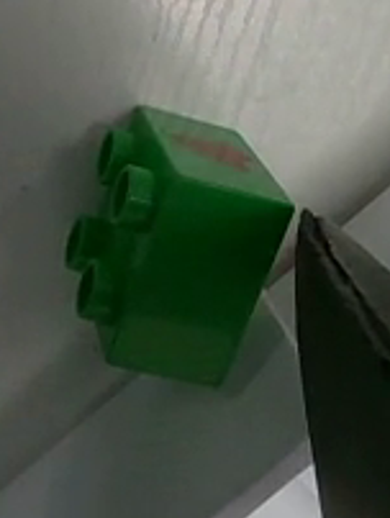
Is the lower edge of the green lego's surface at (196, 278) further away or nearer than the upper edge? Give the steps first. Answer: Normal (right, down, forward): x=0.18, y=0.47, z=-0.87
Result: Further away
